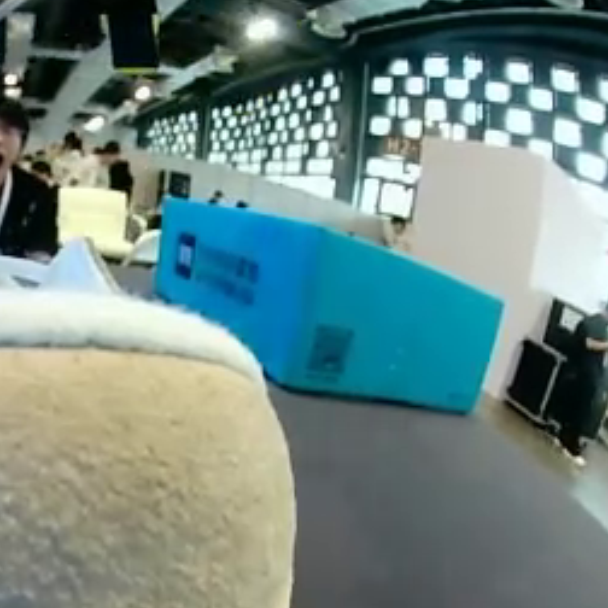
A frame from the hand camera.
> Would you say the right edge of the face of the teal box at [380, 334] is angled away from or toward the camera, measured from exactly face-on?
away
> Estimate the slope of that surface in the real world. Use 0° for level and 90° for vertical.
90 degrees
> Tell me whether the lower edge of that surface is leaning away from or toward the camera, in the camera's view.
away
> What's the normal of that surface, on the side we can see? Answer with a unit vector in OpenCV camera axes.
x=0.56, y=0.25, z=-0.79
